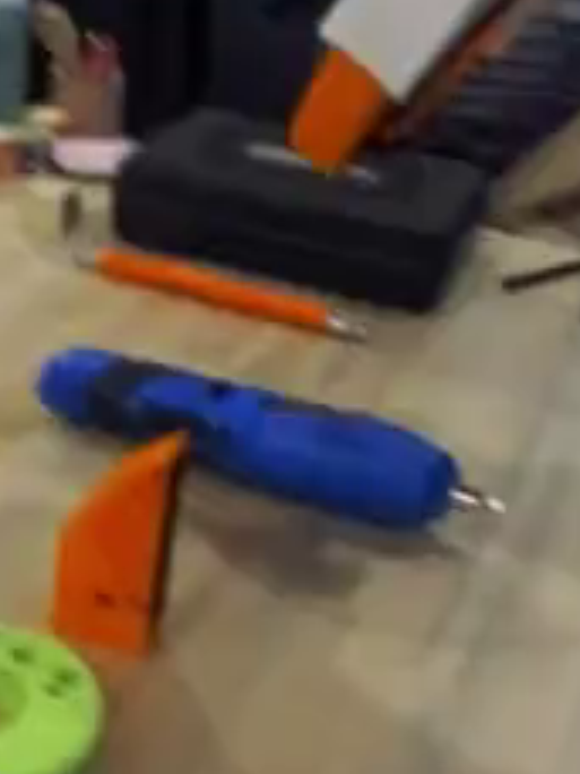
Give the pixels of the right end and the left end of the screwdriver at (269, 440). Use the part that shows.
(497, 517) and (44, 364)
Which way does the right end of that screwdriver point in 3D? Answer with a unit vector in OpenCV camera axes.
[0.91, 0.30, -0.28]
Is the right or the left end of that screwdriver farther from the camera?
the left end
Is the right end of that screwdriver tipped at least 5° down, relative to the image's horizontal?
yep
